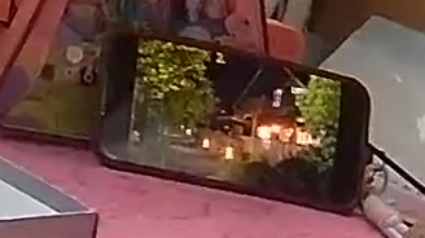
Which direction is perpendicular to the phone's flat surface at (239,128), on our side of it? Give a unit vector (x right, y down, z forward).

(0.29, -0.11, -0.95)

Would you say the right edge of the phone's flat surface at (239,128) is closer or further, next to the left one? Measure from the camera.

Further.

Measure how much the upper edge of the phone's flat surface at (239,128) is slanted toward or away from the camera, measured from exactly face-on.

Away by 6 deg.

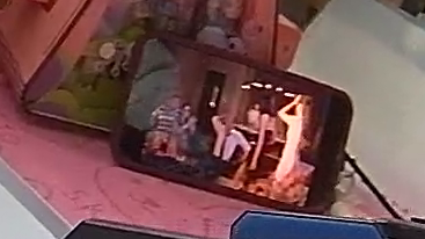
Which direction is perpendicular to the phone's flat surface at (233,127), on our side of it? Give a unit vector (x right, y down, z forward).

(0.39, 0.08, -0.92)

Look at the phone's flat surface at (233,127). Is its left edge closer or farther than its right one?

Closer.

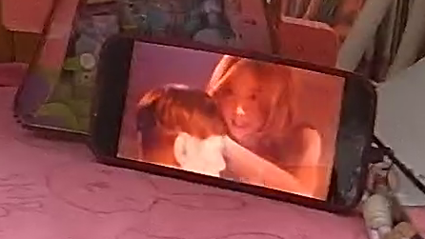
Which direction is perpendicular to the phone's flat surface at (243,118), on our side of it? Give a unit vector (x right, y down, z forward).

(-0.12, -0.12, -0.98)

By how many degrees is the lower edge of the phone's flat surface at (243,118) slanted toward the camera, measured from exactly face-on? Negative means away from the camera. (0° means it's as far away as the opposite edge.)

7

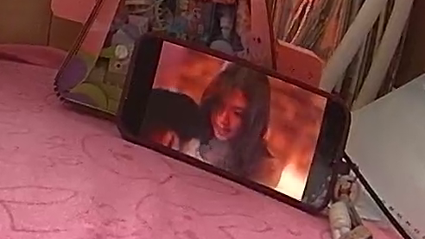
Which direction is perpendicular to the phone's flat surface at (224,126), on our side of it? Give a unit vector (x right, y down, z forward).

(-0.05, -0.16, -0.99)

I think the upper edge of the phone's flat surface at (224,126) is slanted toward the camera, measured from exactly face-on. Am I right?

No.

